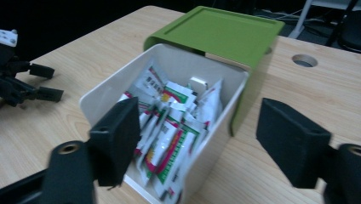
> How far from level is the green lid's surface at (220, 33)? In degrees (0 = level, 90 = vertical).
3 deg
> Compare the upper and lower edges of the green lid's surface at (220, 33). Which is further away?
upper
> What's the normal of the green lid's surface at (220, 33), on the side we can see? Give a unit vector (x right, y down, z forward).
x=-0.03, y=-0.72, z=-0.70
